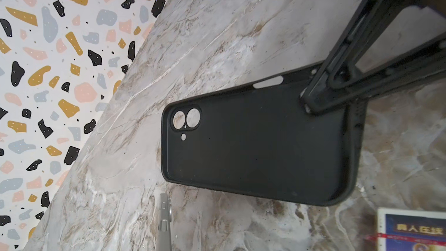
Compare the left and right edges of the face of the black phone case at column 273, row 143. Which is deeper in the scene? Left.
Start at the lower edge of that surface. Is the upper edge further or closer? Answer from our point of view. Further.
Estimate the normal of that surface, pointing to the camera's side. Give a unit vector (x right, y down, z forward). x=-0.50, y=-0.22, z=-0.84
